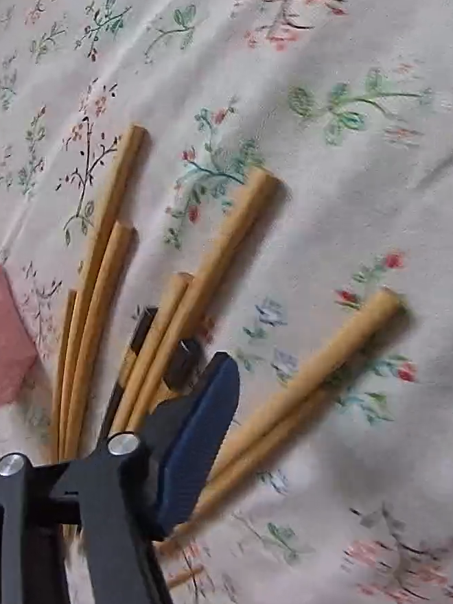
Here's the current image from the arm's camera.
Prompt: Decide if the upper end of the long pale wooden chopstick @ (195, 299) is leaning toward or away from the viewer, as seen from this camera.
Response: Toward.

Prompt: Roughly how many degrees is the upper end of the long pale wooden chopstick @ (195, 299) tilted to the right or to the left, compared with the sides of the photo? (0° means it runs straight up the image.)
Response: 29° right.

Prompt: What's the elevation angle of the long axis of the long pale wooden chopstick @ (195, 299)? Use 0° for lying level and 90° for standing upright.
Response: 0°.

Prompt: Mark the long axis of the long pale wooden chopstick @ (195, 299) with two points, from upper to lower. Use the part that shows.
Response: (270, 173) and (129, 429)

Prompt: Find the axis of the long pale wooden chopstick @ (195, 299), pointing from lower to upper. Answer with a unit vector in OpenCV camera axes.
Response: (0.47, -0.76, -0.45)

